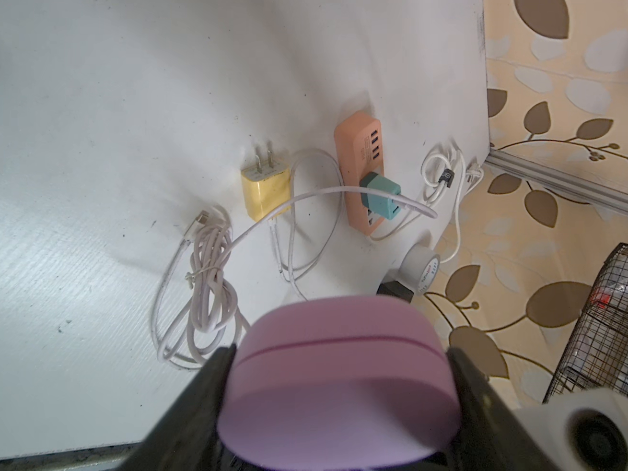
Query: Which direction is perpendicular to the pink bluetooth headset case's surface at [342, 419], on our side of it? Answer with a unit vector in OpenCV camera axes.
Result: (-0.02, 0.52, -0.85)
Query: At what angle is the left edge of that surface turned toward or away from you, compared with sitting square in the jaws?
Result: toward by 3°
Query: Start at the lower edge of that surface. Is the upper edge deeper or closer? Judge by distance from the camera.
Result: closer
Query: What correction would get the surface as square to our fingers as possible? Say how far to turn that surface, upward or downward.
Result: turn it down by 4°
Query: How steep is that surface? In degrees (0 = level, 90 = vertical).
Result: 44°
